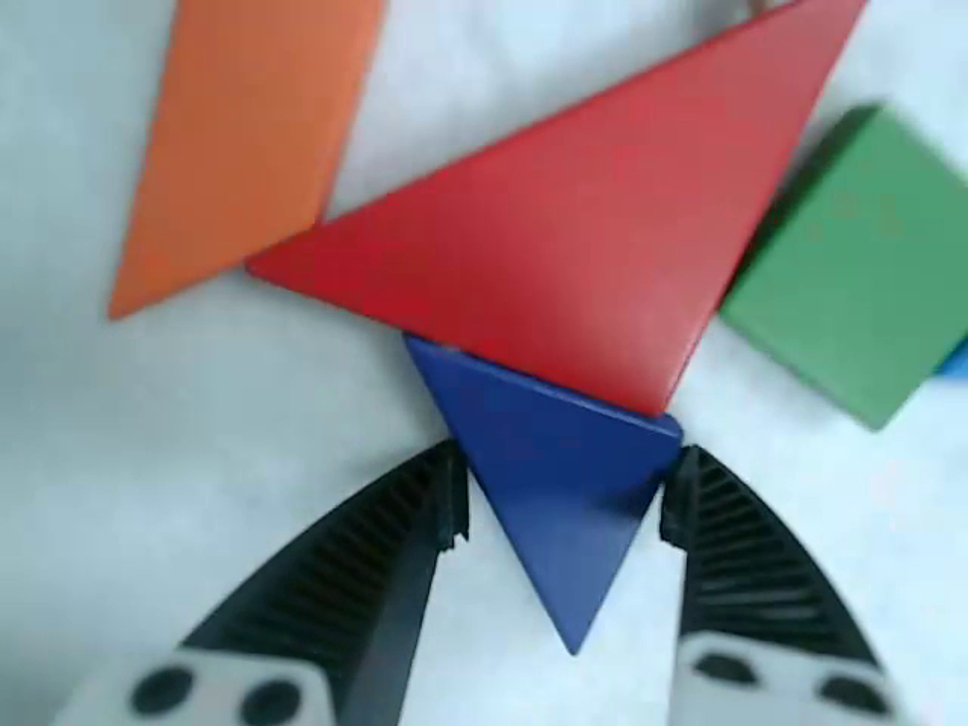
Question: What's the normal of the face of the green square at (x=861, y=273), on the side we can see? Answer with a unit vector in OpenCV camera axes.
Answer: [0.00, 0.33, -0.94]

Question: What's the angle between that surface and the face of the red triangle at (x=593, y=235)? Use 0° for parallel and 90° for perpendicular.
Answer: 0 degrees

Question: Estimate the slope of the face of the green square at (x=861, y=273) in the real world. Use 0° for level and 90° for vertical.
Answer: 1 degree

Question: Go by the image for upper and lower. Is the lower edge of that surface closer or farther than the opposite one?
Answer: Farther

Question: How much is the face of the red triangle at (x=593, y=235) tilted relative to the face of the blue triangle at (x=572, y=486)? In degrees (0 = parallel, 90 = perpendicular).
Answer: 1 degree

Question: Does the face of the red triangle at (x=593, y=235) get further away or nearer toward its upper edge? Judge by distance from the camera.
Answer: Nearer

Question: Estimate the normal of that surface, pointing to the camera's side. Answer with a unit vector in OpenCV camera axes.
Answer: [0.00, 0.33, -0.95]

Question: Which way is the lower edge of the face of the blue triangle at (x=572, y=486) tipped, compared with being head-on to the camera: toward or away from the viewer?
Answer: Away

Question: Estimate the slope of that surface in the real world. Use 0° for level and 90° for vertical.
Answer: 1 degree

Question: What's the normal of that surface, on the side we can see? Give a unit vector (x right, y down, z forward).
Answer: [0.01, 0.34, -0.94]

